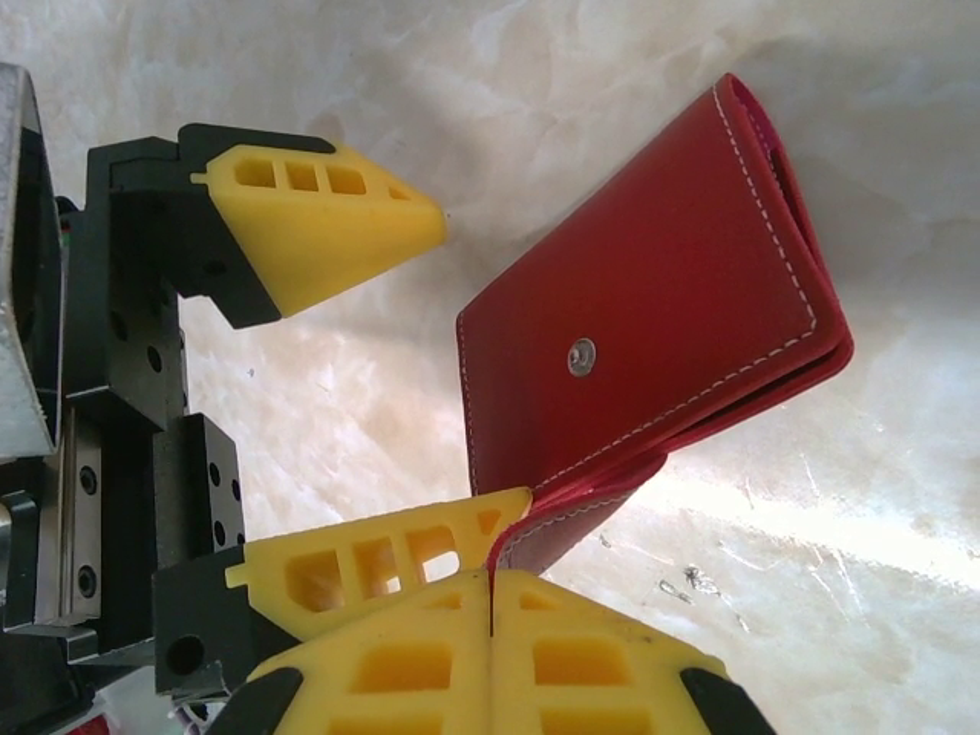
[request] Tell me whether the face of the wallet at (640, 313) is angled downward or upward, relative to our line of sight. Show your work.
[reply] Normal (right, down, forward): (-0.82, -0.21, -0.53)
Result: Up.
